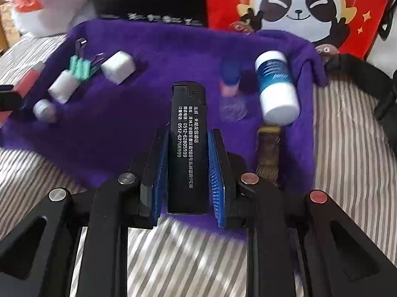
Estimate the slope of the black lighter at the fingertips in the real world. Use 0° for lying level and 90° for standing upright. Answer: 7°
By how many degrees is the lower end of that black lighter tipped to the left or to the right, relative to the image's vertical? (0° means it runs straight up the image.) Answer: 1° left
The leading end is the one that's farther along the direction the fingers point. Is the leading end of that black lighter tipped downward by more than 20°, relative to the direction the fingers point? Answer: no
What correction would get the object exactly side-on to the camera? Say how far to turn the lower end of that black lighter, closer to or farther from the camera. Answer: turn it 20° farther from the camera
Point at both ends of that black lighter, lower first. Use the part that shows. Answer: <187, 215> and <190, 81>
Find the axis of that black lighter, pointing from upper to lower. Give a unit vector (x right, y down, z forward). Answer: (0.00, 0.95, -0.31)
